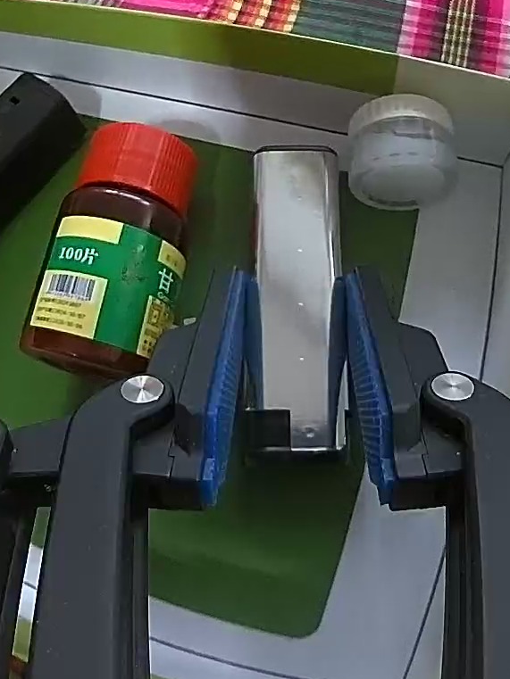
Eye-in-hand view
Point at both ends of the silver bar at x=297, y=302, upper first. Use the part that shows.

x=297, y=148 and x=297, y=455

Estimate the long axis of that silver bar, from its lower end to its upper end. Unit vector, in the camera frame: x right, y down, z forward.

(0.03, -0.98, 0.21)

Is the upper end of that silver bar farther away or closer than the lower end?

Farther away

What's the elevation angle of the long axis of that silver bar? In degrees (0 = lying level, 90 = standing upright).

2°

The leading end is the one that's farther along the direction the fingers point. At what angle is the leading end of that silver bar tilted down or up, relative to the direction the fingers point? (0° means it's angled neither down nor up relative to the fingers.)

Up by 43°

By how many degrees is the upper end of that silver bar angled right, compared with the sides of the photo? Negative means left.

0

